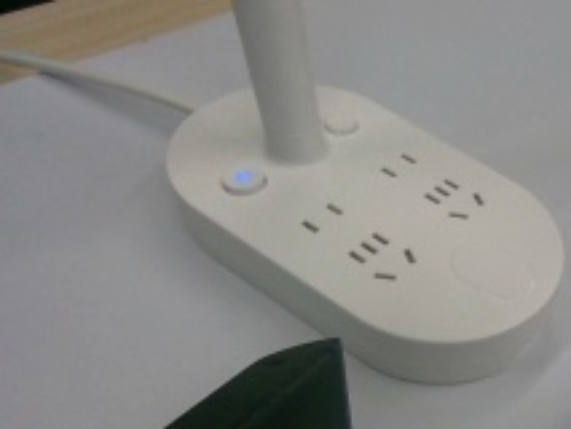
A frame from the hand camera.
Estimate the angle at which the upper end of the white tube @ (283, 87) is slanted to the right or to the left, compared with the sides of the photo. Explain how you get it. Ends: upper (268, 1); lower (297, 165)
Result: Left by 10°.
